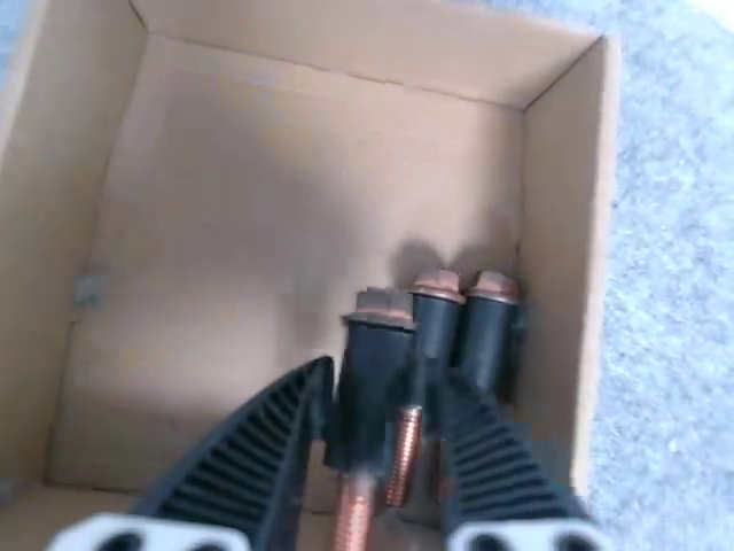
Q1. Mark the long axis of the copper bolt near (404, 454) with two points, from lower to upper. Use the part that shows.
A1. (395, 507) and (413, 405)

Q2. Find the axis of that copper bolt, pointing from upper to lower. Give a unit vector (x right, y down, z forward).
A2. x=-0.12, y=0.92, z=0.37

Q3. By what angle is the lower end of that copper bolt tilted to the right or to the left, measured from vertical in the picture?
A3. 10° to the left

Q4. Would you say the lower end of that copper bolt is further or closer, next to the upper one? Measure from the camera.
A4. further

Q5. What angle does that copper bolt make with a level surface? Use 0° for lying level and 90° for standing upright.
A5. 30°

